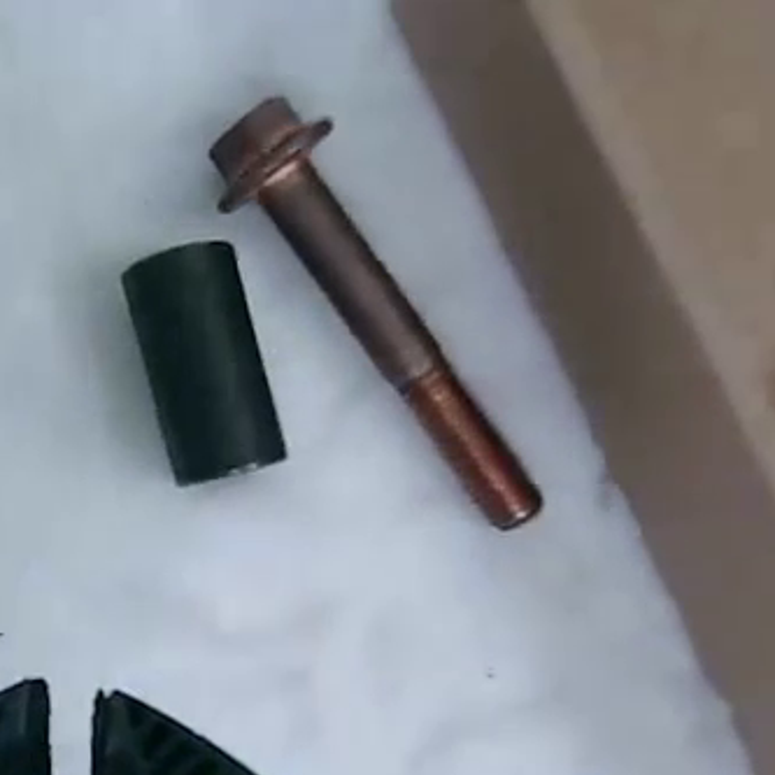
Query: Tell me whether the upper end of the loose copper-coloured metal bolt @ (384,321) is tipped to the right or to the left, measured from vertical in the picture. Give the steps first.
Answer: Ends: upper (240,118); lower (526,521)
Result: to the left
